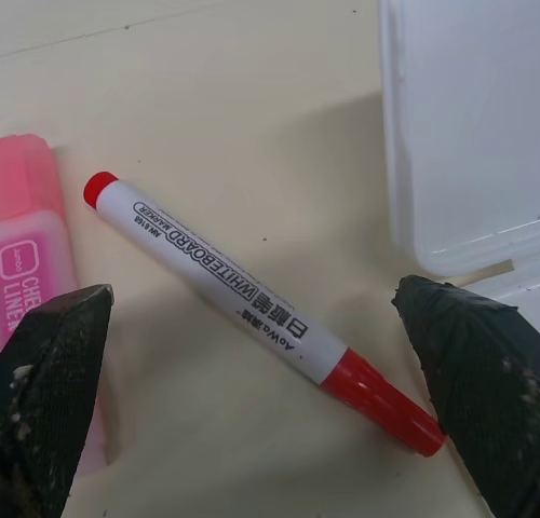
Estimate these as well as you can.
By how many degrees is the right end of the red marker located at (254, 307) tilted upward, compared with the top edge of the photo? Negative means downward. -38
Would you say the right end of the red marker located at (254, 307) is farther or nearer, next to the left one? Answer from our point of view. Nearer
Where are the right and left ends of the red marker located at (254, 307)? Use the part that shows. (440, 450) and (89, 180)
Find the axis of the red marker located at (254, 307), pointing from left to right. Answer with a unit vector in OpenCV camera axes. x=0.79, y=0.58, z=-0.19
